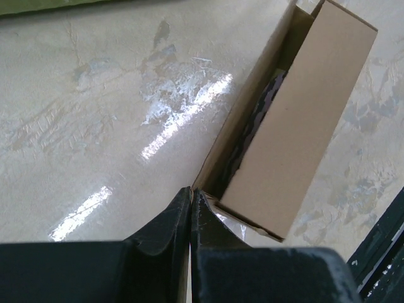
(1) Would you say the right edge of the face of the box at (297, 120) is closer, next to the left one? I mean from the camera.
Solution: no
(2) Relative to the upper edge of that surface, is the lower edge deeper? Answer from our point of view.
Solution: no
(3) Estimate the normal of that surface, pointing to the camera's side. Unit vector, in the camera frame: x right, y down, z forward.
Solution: [0.12, -0.13, -0.98]
